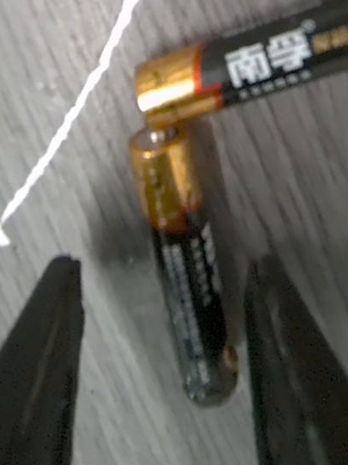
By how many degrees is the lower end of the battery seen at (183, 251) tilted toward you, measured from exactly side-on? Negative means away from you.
-35

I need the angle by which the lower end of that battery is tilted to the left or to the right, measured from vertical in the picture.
right by 12 degrees

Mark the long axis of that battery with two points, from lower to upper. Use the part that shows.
(216, 404) and (155, 124)

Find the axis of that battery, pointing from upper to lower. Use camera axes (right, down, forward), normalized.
x=0.21, y=0.82, z=0.53

